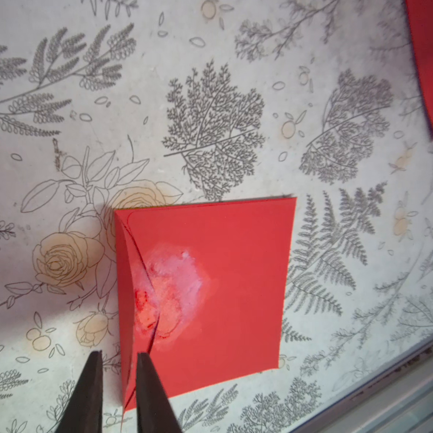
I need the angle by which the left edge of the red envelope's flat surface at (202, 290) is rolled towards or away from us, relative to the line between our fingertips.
16° towards us.
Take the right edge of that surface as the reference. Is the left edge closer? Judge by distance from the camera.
Yep.
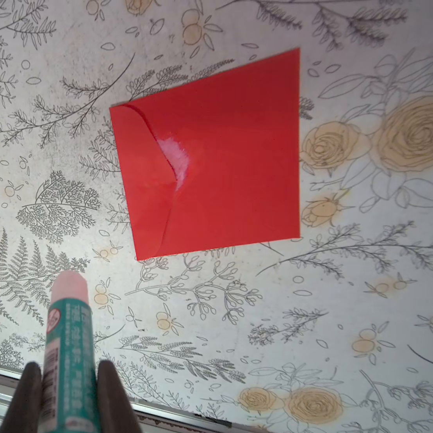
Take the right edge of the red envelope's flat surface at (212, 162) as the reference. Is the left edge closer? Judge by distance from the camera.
Yep.
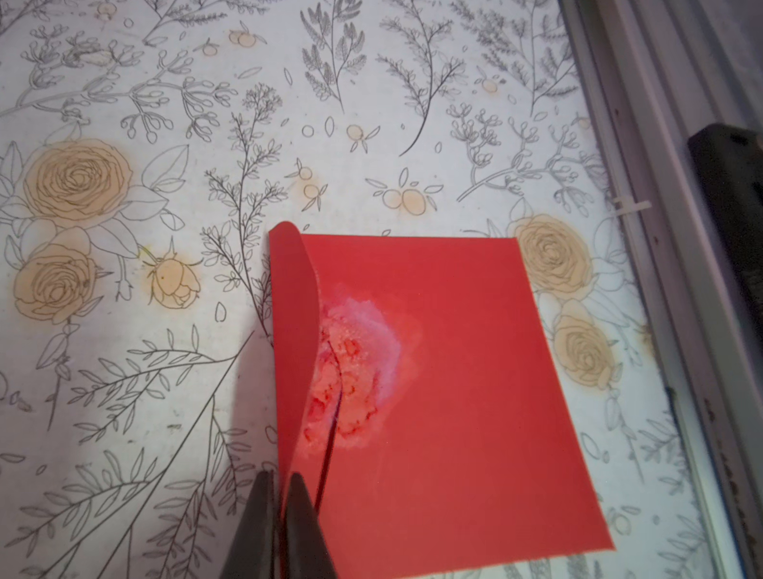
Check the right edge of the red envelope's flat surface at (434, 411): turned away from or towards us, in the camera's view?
Away from us.
